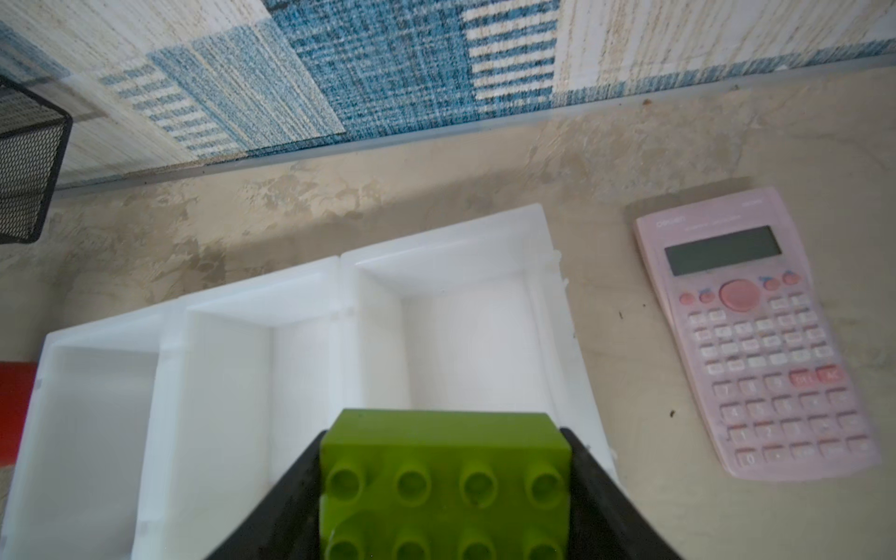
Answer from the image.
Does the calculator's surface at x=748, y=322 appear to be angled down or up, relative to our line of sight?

Up

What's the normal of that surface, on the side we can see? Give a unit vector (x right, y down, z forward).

[-0.21, -0.23, -0.95]

